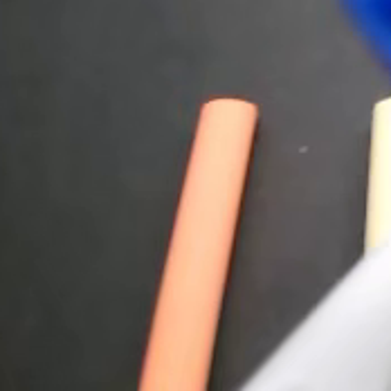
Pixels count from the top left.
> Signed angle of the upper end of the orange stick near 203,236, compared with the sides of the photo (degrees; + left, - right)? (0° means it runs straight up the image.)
-12
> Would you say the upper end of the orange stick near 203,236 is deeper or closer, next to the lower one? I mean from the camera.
deeper
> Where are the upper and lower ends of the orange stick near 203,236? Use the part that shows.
234,99 and 170,390
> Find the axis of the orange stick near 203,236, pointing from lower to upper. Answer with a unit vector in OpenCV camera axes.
[0.14, -0.96, 0.22]
